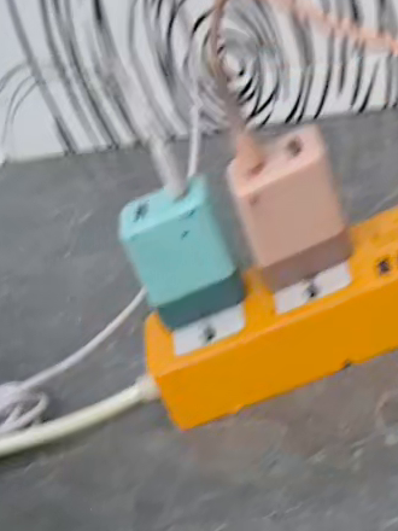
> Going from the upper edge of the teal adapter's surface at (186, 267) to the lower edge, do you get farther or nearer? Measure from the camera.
Farther.
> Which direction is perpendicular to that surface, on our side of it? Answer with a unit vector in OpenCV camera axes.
x=-0.01, y=0.45, z=-0.89
